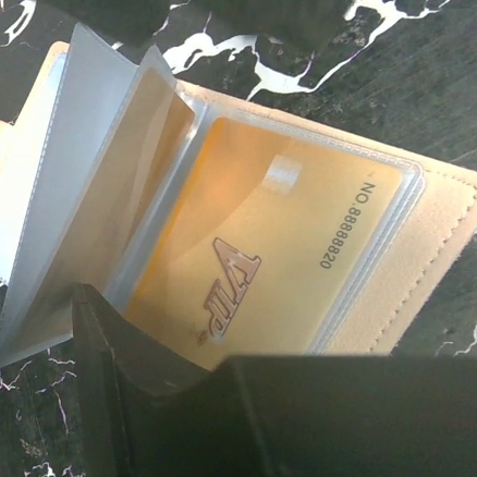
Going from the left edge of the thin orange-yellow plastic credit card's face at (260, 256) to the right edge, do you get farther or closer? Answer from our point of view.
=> Closer.
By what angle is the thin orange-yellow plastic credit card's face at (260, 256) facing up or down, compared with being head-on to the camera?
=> Up by 2 degrees.
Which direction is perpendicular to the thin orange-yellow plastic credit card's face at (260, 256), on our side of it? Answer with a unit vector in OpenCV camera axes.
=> x=-0.30, y=-0.06, z=-0.95
